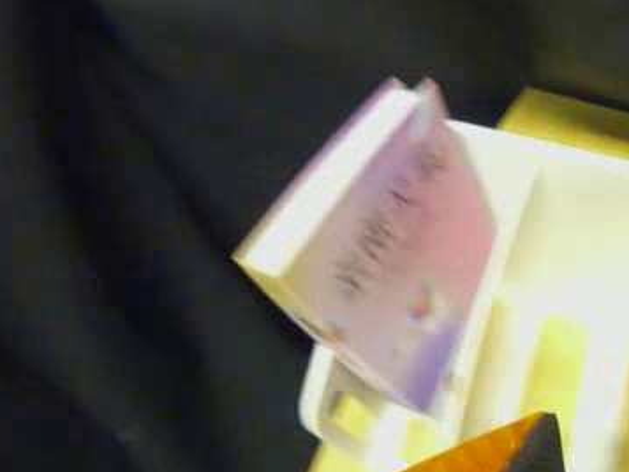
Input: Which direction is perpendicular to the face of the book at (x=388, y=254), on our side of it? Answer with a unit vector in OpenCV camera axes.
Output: (0.70, 0.14, -0.70)
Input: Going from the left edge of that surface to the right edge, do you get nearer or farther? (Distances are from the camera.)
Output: Farther
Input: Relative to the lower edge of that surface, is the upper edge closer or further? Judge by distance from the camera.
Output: Closer
